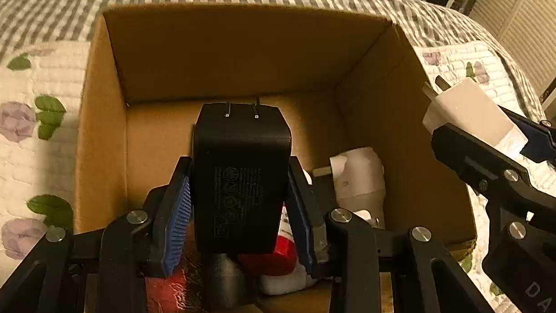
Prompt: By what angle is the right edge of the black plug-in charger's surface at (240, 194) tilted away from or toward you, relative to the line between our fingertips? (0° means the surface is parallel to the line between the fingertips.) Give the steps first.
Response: Normal (right, down, forward): x=0.15, y=0.51, z=-0.84
Line between the fingertips: x=0.99, y=-0.01, z=0.16
Result: 0 deg

